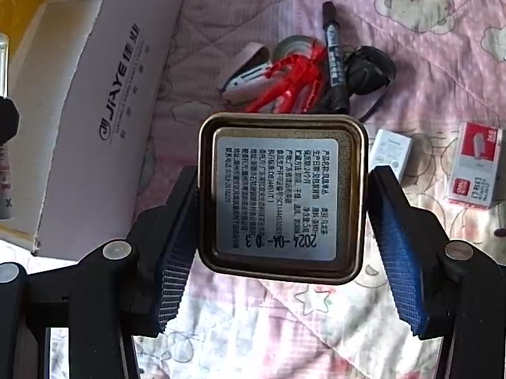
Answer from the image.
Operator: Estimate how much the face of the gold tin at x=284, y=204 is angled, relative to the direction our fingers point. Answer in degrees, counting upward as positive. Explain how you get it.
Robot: Normal (right, down, forward): x=-0.20, y=0.11, z=-0.97
Fingers: x=0.07, y=-0.53, z=0.85
Result: 25
